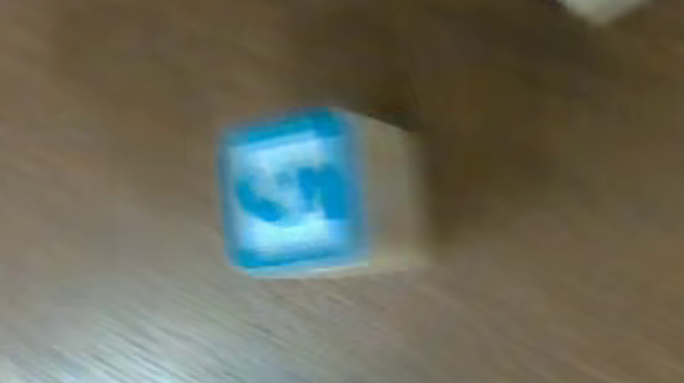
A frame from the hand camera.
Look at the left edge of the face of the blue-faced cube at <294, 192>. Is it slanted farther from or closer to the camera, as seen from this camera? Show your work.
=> Normal (right, down, forward): (-0.50, -0.06, -0.86)
Result: farther from the camera
